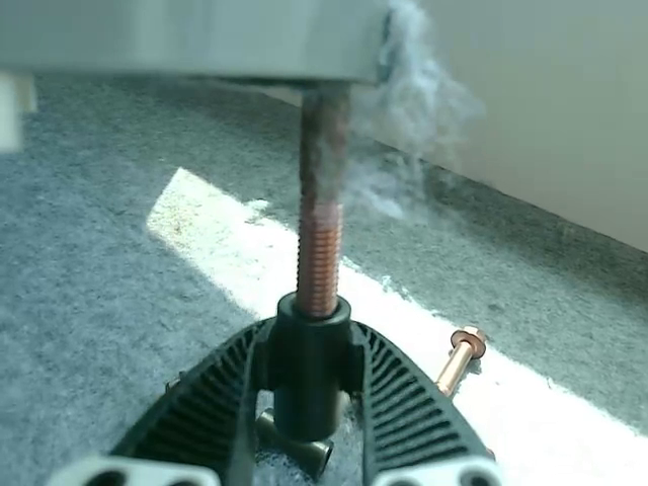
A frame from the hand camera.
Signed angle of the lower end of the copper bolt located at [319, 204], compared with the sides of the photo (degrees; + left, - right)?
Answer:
2
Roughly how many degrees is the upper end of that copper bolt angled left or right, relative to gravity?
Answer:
left by 6°
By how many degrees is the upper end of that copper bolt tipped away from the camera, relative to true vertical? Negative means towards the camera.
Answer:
18
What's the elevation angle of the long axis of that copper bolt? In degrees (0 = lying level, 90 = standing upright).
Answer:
71°
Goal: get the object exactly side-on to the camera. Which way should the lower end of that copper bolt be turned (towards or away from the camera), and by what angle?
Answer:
turn it towards the camera by 14°
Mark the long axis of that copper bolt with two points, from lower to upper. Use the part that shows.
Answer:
[316, 316] and [323, 87]
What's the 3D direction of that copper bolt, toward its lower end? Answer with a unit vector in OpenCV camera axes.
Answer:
(-0.03, 0.95, 0.30)
